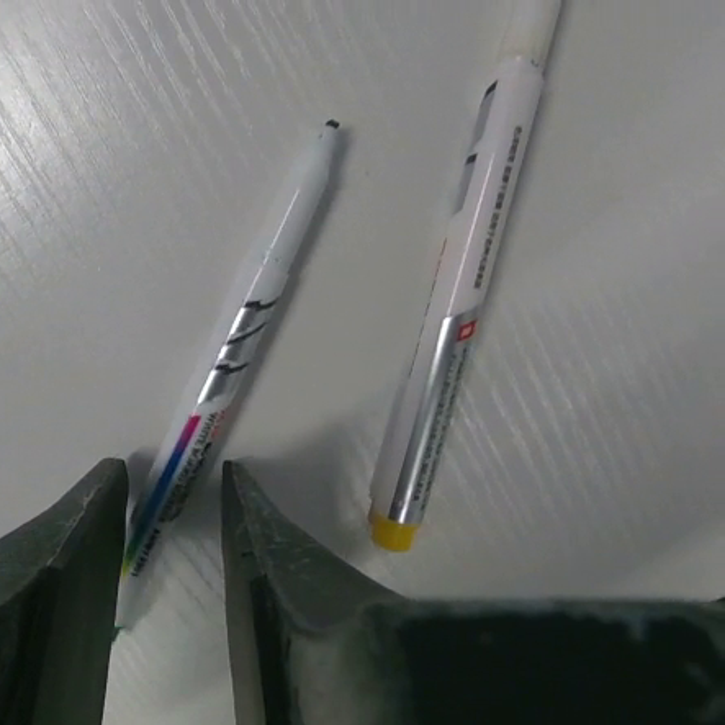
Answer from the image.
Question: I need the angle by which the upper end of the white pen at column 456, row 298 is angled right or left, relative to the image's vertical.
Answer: 16 degrees right

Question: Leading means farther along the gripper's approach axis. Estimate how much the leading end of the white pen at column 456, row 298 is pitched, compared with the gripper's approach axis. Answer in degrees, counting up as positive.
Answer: 56

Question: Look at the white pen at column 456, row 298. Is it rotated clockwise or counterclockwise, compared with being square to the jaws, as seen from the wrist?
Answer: clockwise

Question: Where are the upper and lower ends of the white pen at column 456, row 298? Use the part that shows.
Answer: column 543, row 0 and column 383, row 547

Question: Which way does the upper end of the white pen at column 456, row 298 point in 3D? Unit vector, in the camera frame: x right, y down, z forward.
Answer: [0.24, -0.96, -0.17]

